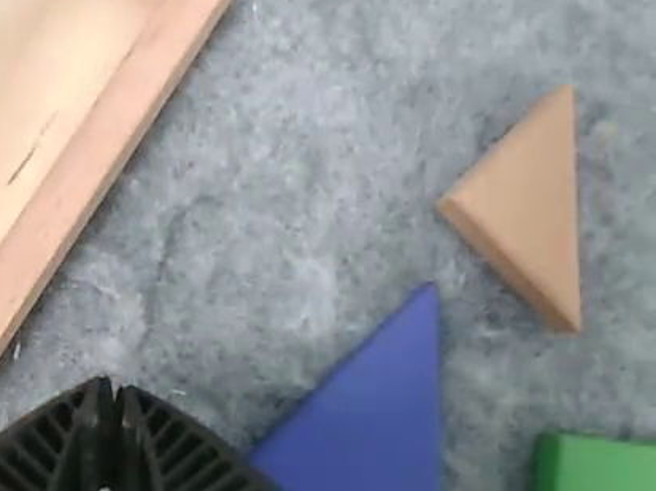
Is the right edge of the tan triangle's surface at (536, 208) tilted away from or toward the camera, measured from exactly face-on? away
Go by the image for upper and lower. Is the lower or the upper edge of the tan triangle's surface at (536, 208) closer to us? lower
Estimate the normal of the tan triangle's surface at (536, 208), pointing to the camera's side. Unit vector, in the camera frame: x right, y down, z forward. x=0.31, y=-0.15, z=-0.94
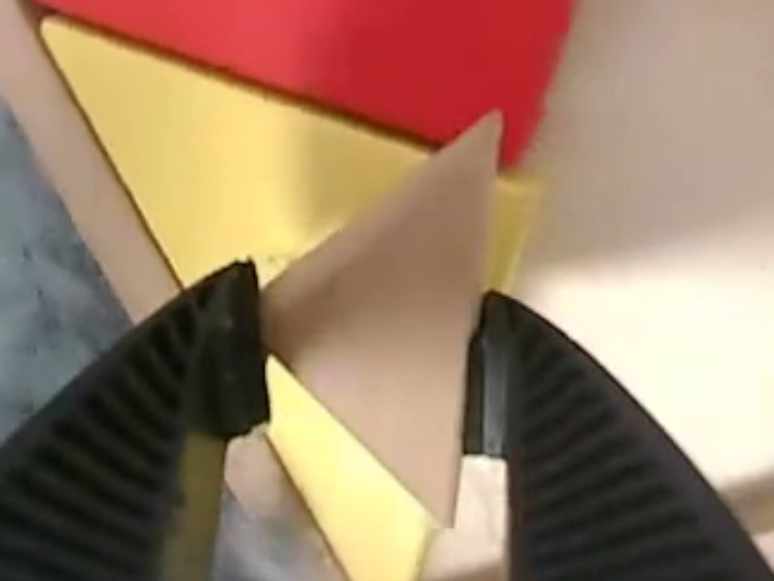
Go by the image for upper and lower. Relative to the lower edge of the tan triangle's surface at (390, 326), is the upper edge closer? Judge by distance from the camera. yes
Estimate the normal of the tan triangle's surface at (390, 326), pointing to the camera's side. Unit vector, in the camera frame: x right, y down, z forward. x=-0.36, y=0.24, z=-0.90
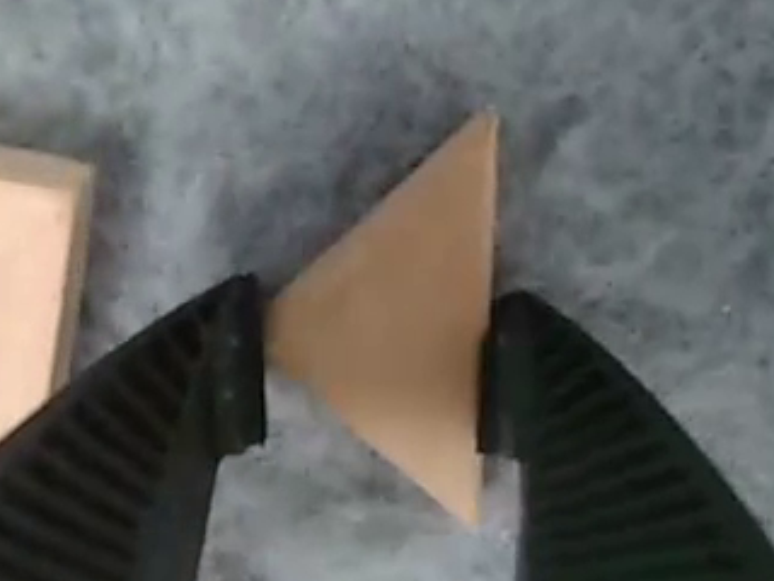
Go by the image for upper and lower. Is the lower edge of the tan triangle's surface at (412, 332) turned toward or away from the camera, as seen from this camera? away
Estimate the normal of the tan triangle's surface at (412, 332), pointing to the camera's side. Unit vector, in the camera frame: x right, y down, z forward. x=0.03, y=0.36, z=-0.93
